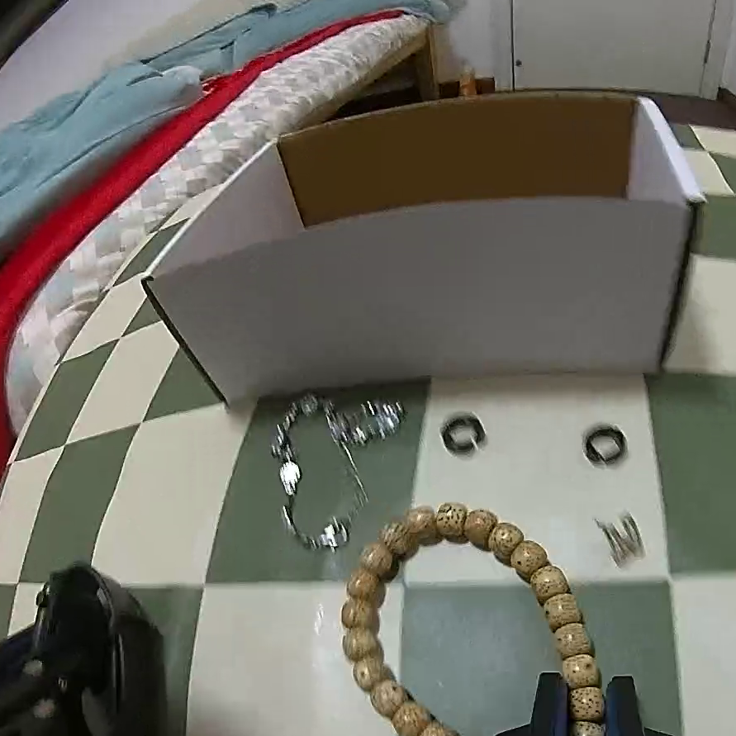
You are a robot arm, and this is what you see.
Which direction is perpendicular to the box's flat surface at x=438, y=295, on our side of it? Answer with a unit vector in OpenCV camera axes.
[-0.19, 0.72, -0.67]
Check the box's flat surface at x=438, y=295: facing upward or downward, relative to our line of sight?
down
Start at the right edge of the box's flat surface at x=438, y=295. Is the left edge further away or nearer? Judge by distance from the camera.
further away
